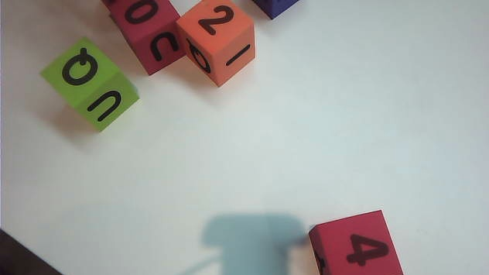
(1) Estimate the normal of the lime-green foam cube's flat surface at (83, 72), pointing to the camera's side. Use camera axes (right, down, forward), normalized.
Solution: x=-0.04, y=-0.39, z=-0.92
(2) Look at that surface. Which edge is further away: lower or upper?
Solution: upper
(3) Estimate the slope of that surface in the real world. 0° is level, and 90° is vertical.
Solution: 0°
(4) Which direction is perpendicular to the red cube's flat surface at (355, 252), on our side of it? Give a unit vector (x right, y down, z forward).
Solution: x=-0.05, y=-0.40, z=-0.91
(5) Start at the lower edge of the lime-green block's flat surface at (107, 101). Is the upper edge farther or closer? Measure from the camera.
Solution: closer
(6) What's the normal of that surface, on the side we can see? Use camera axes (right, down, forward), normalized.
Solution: x=0.72, y=0.63, z=-0.30
